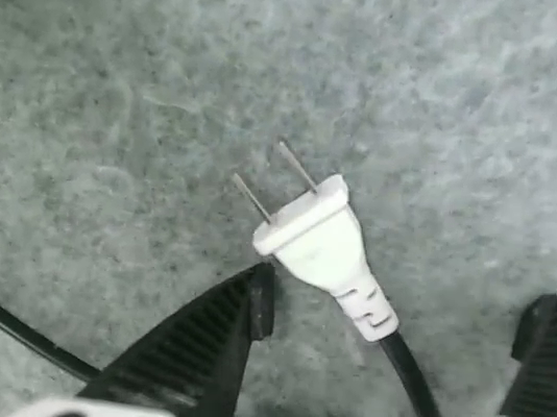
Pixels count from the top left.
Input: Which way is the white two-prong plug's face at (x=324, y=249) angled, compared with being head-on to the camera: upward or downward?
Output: down
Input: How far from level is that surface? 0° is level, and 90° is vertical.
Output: 6 degrees
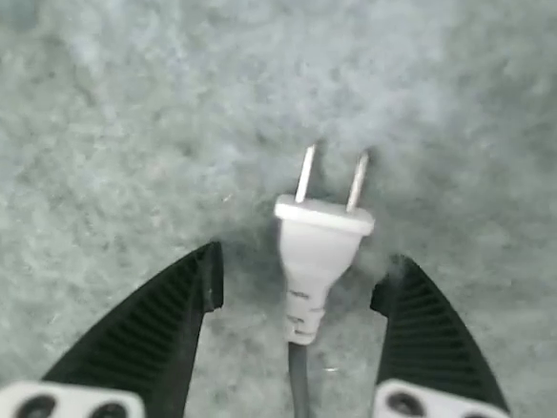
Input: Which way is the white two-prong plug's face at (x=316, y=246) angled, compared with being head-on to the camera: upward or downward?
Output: down
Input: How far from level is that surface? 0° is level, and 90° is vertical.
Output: 5 degrees
